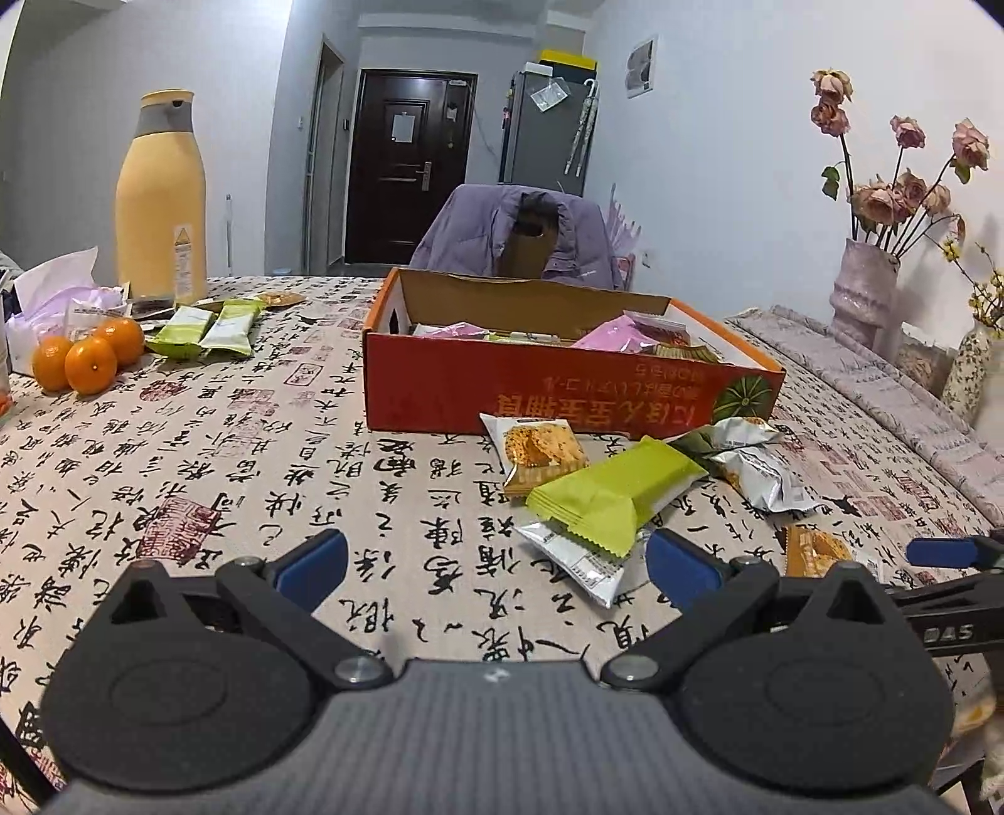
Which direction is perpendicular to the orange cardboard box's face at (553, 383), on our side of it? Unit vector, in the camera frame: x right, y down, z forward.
[0.12, 0.51, -0.85]

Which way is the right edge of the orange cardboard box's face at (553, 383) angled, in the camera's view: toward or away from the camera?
Away.

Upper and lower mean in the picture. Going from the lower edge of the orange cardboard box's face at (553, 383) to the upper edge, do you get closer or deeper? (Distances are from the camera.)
Closer.

